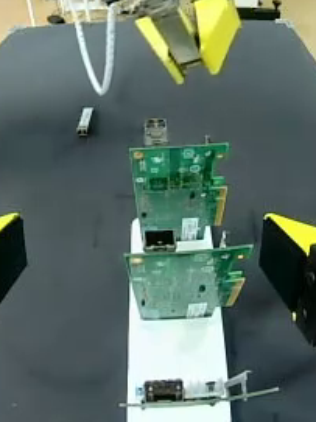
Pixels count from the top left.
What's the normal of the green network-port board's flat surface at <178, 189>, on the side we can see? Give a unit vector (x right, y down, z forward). [0.02, 0.81, -0.59]
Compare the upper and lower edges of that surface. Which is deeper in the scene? lower
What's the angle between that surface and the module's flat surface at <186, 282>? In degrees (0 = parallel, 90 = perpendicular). 1°
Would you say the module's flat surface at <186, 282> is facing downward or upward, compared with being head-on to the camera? down
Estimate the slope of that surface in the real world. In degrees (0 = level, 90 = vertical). 89°
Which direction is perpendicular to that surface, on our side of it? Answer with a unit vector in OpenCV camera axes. [0.01, 0.81, -0.58]
